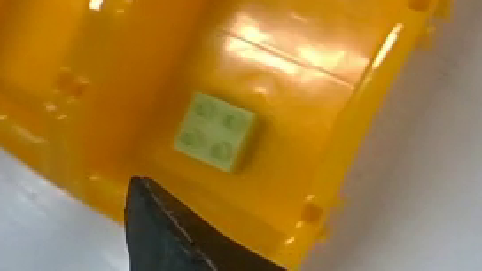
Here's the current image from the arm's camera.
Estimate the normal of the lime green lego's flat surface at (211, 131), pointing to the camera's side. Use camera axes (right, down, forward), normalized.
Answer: x=-0.19, y=-0.04, z=-0.98
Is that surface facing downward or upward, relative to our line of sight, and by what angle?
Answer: upward by 3 degrees
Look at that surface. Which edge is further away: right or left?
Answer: the left edge
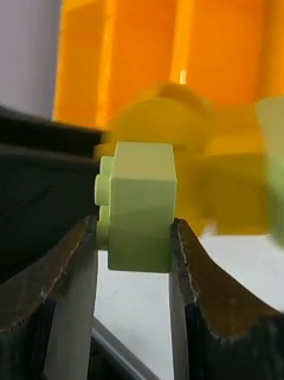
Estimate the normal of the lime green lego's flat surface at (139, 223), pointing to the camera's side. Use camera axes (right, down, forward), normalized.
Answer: x=-0.05, y=0.35, z=-0.93
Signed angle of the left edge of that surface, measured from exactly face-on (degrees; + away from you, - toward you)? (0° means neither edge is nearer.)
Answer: 4
